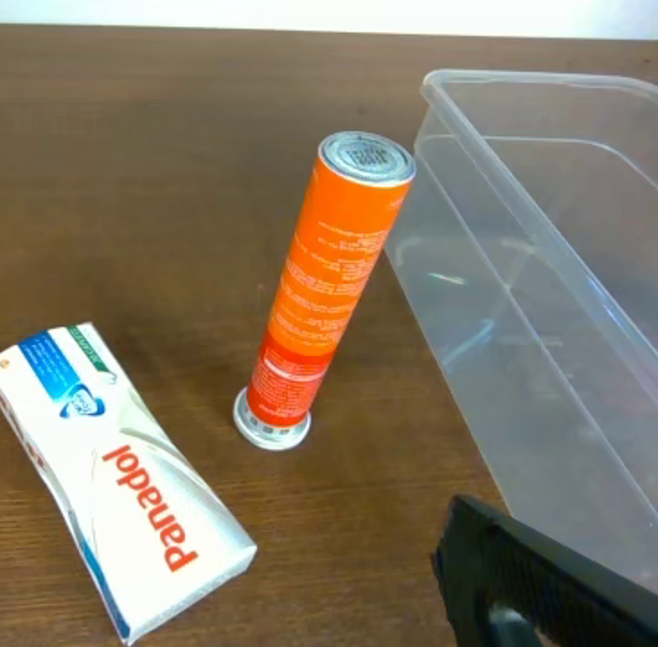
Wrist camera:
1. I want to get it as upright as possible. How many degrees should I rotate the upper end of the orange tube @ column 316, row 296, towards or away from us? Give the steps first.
Ends: upper column 377, row 134; lower column 259, row 447
Axis, lower to upper (right, down, forward): x=0.27, y=-0.66, z=-0.70
Up: x=0.27, y=-0.67, z=-0.69
Result: Turn it away from us by 1 deg.
